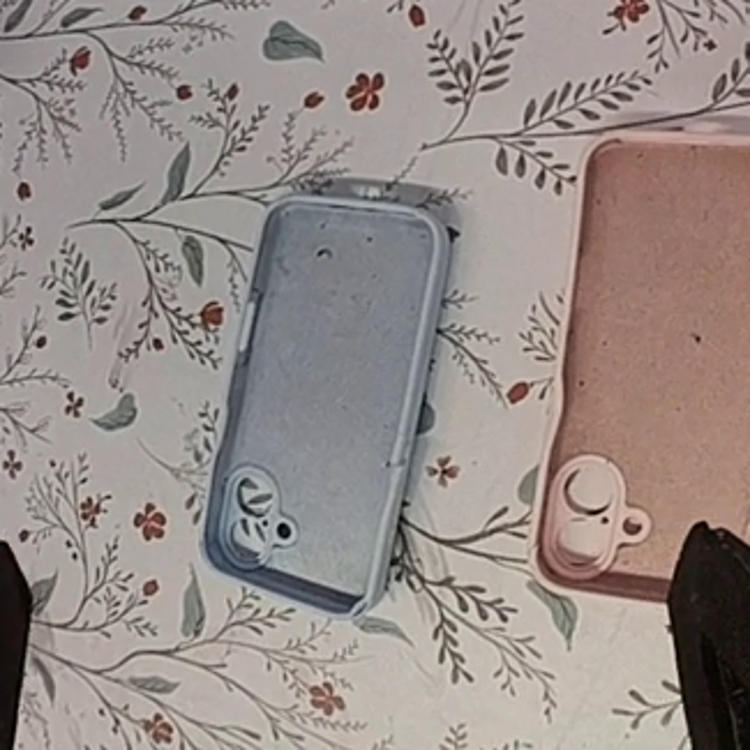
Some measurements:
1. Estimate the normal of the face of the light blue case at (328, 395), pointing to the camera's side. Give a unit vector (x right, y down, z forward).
[-0.39, -0.03, -0.92]
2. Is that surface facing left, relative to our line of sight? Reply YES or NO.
YES
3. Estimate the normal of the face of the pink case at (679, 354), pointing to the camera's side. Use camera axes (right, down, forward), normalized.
[-0.40, -0.03, -0.92]
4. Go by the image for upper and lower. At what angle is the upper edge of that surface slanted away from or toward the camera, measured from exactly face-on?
3 deg away.
